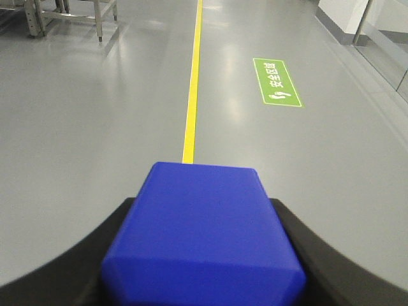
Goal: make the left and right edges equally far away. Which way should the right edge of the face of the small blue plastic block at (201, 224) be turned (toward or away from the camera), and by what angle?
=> Turn it toward the camera by 7°.
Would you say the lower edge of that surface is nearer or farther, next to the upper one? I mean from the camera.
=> Nearer.
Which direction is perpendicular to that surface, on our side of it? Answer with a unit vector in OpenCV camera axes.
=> [0.07, -0.93, -0.37]
